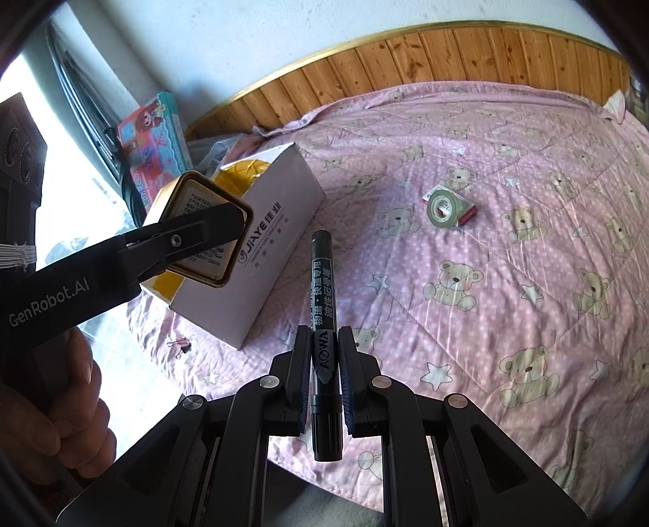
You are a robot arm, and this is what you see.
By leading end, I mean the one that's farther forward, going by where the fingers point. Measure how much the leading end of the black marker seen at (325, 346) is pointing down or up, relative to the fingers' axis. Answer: up by 38°
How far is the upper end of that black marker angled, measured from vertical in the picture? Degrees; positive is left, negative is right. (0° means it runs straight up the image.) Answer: 2
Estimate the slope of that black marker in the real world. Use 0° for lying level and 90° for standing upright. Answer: 2°
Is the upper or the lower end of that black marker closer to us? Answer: the lower end
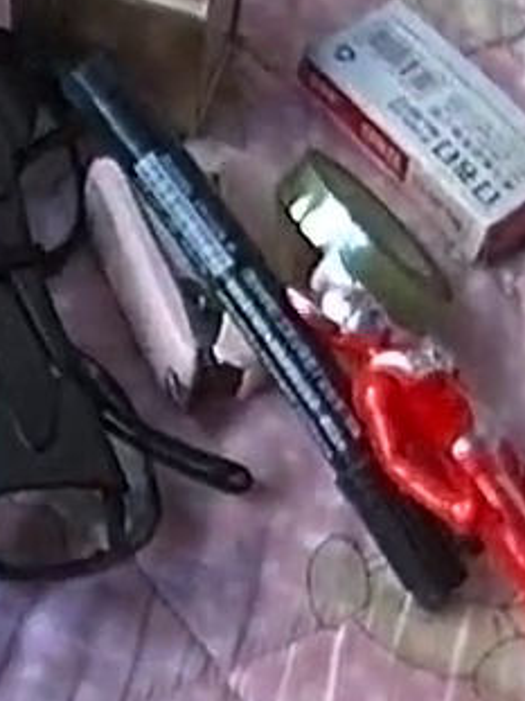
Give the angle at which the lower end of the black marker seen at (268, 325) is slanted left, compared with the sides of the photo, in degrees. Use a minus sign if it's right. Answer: -34
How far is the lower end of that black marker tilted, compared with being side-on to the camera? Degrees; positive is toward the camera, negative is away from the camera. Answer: 4
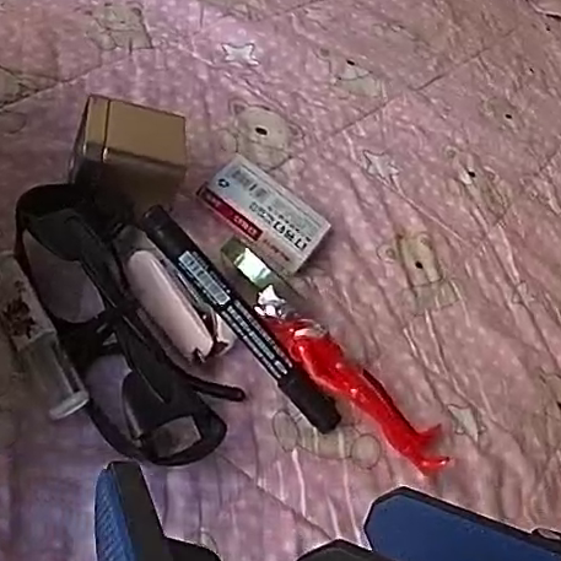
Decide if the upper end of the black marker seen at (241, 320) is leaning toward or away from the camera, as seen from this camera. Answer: toward the camera
